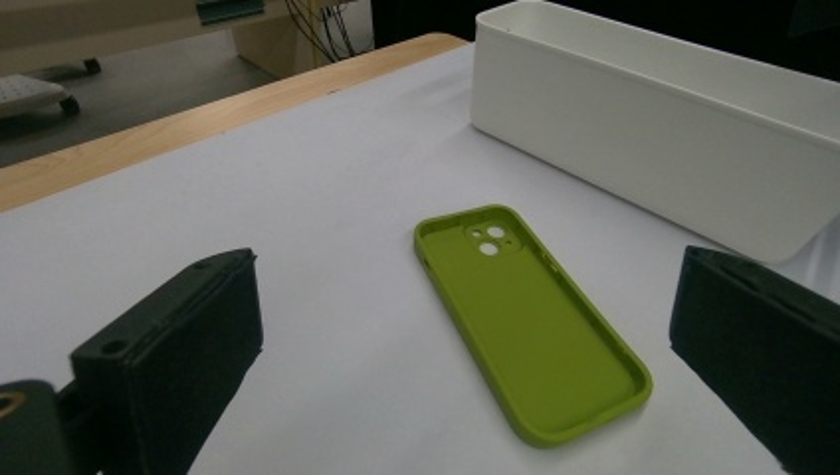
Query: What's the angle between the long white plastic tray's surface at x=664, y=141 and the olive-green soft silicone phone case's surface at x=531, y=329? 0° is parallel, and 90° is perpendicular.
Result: 87°
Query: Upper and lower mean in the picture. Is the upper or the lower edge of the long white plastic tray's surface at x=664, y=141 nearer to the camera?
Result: The upper edge
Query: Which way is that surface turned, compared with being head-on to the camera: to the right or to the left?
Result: To the left
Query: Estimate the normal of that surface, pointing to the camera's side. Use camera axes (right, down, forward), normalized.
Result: [-0.66, 0.53, -0.53]
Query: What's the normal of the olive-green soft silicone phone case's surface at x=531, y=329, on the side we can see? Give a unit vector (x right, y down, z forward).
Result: [0.06, -0.71, -0.70]
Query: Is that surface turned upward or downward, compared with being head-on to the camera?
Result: Upward
